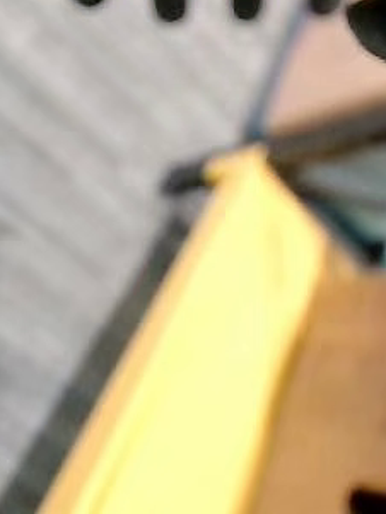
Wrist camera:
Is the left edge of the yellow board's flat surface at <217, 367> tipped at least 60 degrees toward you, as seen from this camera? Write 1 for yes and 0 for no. 0
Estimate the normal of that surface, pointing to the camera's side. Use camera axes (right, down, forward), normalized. (0.58, -0.07, -0.81)
